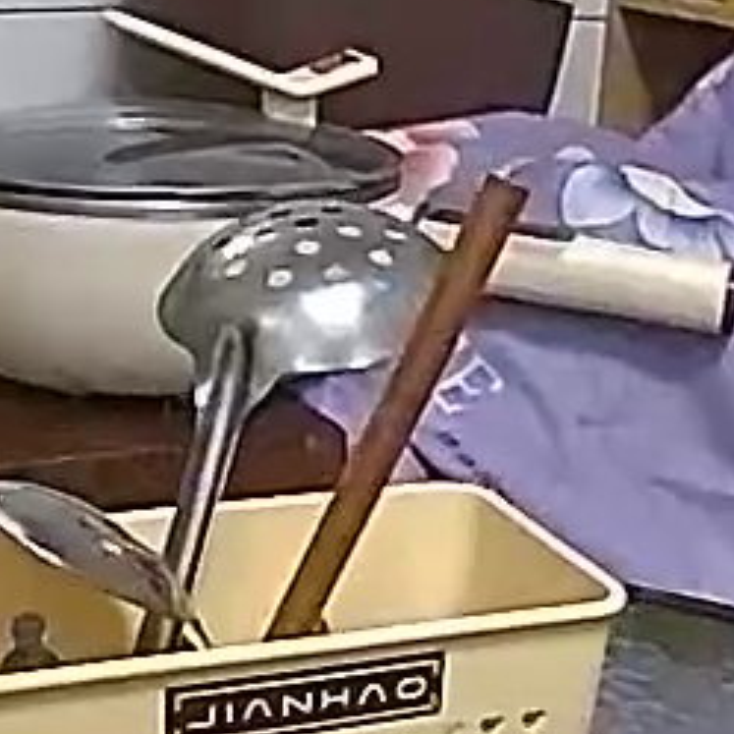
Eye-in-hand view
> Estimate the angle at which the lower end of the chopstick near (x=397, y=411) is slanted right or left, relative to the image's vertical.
left by 26 degrees
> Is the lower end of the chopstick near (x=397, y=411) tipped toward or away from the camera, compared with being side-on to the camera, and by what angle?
away from the camera by 10 degrees
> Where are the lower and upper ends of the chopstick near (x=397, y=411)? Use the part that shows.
(x=283, y=644) and (x=512, y=178)
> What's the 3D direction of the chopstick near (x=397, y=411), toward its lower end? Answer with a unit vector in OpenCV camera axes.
[-0.43, 0.89, 0.16]
